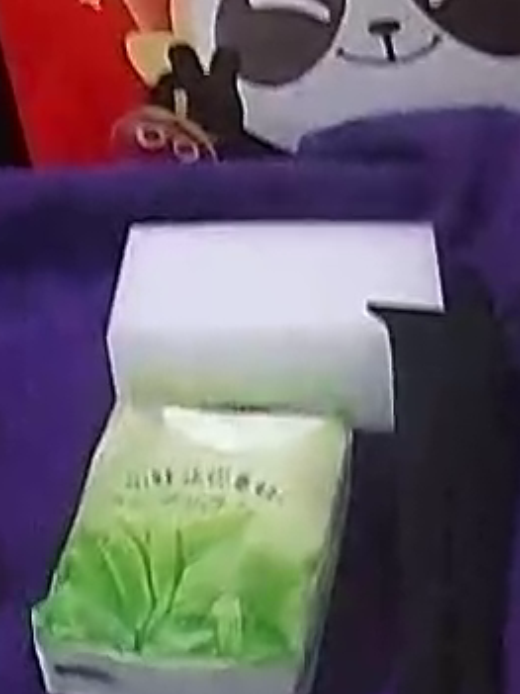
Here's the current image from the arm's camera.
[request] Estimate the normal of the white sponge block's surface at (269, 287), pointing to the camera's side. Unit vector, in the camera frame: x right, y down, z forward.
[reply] (-0.07, -0.78, -0.62)
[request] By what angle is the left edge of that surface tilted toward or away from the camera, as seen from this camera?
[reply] 6 deg away from the camera
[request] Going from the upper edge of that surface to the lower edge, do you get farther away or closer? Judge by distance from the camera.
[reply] closer
